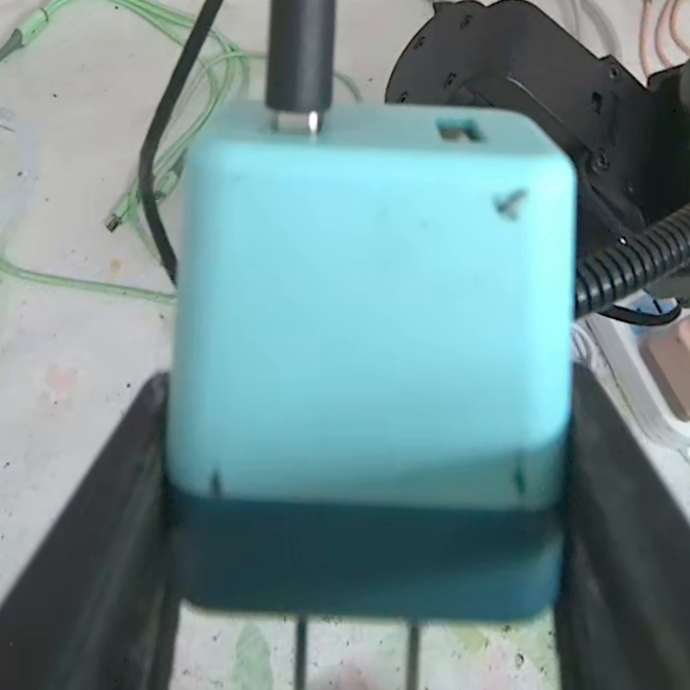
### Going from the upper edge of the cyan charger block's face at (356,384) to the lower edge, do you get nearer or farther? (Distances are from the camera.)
farther

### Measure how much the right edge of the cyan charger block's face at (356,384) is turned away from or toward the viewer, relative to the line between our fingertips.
1° toward

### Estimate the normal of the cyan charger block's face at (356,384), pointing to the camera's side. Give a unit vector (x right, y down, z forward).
[-0.04, 0.42, -0.91]

